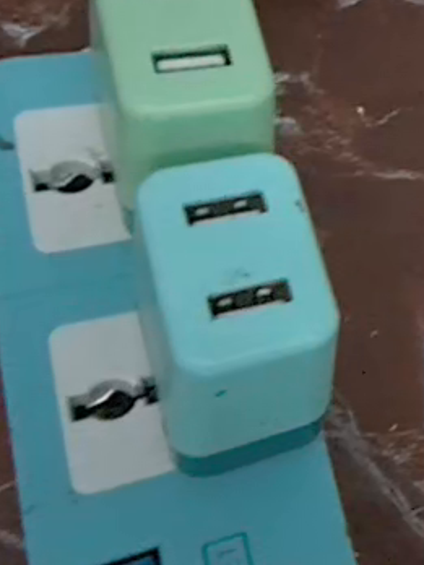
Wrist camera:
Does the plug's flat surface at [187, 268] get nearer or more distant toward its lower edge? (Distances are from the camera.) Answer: nearer
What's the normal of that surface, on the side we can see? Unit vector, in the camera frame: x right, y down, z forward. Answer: [-0.02, -0.47, -0.88]
